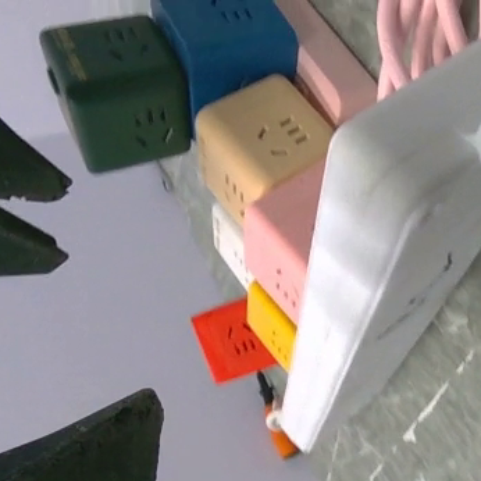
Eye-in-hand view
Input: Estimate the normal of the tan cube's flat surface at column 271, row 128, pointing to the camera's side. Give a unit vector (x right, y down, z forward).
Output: (-0.02, -0.55, -0.83)
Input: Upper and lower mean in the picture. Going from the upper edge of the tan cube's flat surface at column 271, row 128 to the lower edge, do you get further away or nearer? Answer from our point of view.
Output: Nearer.
